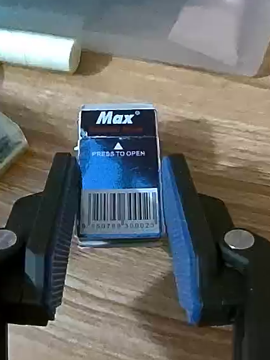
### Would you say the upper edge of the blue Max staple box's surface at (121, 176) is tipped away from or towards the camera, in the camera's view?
Away.

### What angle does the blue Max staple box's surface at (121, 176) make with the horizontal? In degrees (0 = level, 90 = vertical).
7 deg.

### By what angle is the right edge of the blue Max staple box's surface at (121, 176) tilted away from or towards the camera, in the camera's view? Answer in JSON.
{"direction": "away", "degrees": 1}

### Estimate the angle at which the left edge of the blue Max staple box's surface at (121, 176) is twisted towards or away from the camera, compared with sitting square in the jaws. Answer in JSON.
{"direction": "none", "degrees": 0}

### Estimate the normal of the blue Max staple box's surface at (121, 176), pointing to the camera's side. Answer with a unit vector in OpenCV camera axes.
x=0.04, y=-0.32, z=-0.95

